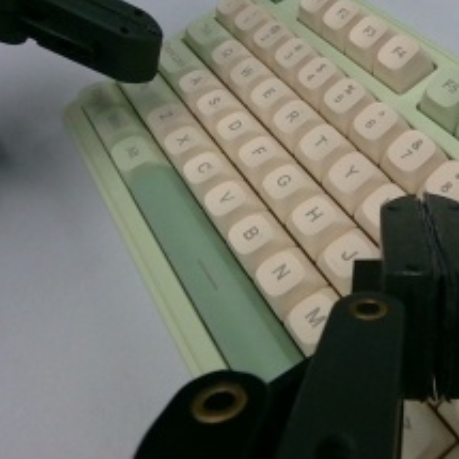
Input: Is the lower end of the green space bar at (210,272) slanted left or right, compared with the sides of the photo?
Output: right
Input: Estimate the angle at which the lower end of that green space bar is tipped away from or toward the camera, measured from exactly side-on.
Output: toward the camera by 41 degrees
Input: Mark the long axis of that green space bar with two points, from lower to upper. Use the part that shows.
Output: (277,377) and (142,164)
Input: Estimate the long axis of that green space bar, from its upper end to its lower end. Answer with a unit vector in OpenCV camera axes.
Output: (0.43, 0.62, -0.66)
